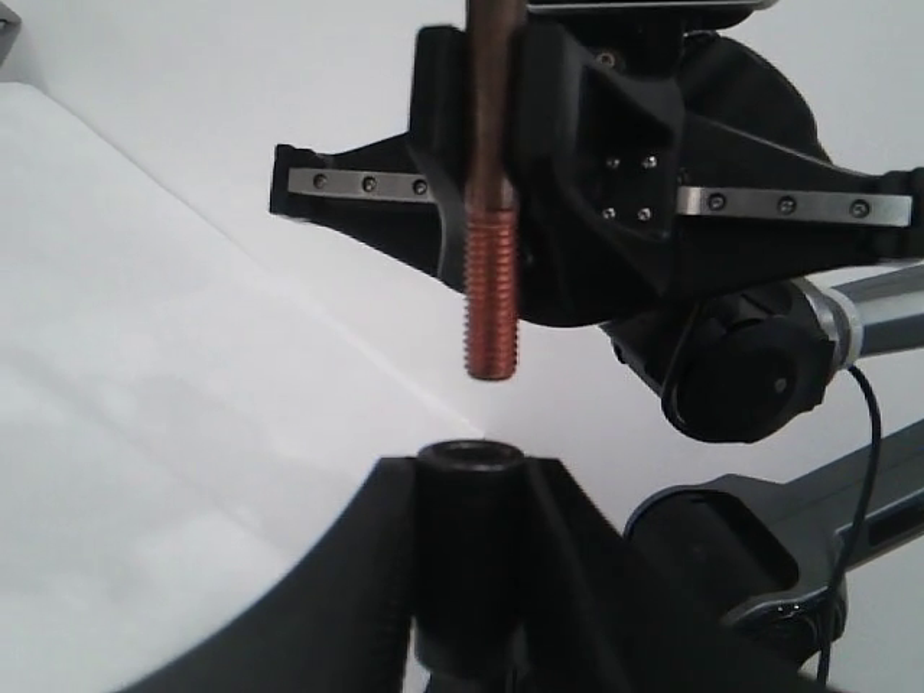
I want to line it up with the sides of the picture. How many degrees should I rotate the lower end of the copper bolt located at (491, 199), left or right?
turn it 1° left

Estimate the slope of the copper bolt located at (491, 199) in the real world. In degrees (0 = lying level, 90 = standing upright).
52°

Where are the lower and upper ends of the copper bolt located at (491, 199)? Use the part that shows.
(493, 380) and (489, 0)

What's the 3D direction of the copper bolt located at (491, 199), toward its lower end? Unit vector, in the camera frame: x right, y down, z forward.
x=0.02, y=0.97, z=0.24

